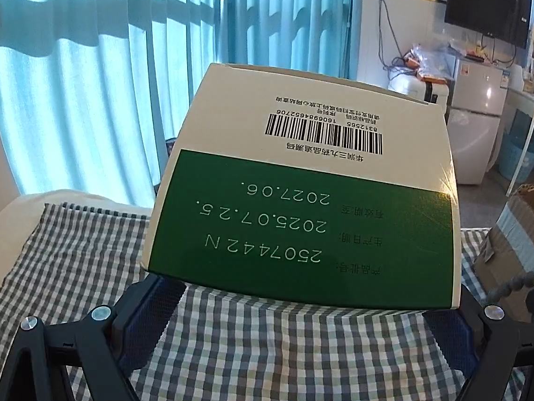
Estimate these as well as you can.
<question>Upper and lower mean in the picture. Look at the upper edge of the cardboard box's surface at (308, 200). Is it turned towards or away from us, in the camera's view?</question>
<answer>away</answer>
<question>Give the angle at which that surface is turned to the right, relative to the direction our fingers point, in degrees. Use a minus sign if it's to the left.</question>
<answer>7</answer>
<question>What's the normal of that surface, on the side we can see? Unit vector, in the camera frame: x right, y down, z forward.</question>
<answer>[0.02, -0.34, -0.94]</answer>
